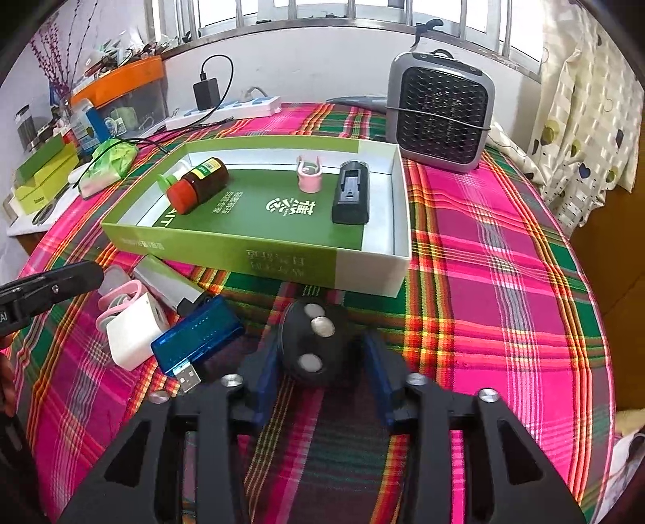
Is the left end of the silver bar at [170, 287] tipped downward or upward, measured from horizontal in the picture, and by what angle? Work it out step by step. Ends: left [138, 261]; right [203, 312]
Result: upward by 38 deg
